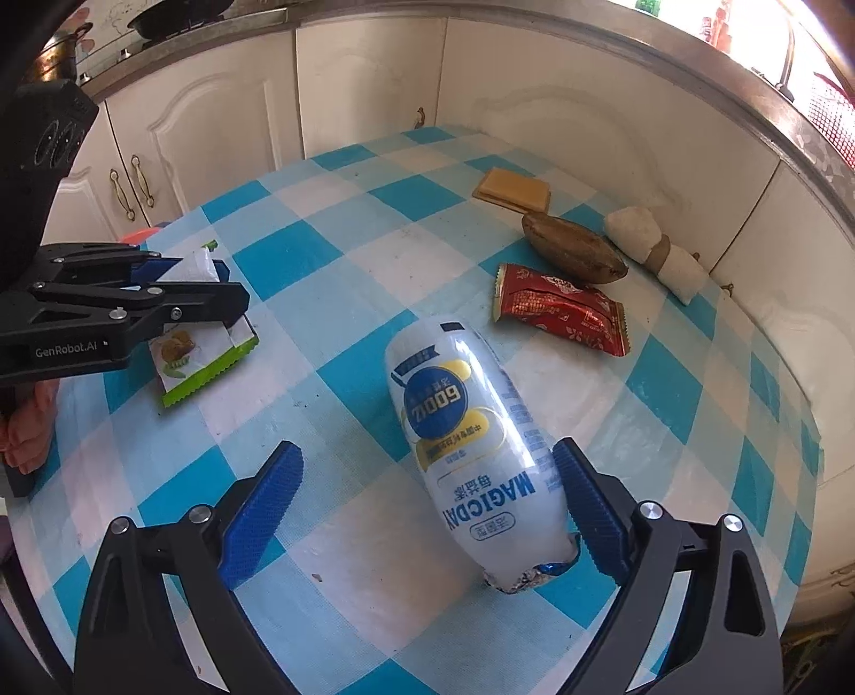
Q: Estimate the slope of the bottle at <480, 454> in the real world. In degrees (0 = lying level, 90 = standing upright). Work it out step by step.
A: Ends: upper <417, 320>; lower <541, 585>
Axis, lower to upper (right, down, forward): [-0.39, -0.83, 0.40]
Up: [0.10, -0.56, -0.82]
Result: 6°
